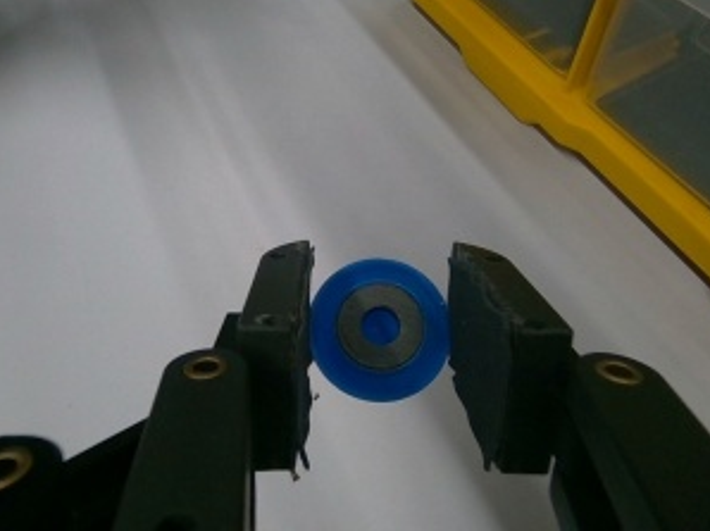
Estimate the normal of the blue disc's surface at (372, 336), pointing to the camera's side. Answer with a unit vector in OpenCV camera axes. x=-0.03, y=-0.16, z=-0.99
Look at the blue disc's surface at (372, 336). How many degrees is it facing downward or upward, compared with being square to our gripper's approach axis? up by 29 degrees
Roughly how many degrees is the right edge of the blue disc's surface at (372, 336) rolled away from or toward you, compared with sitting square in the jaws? toward by 5 degrees
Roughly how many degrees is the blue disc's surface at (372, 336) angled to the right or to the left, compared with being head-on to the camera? 0 degrees
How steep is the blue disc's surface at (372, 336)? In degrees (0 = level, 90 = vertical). 19 degrees
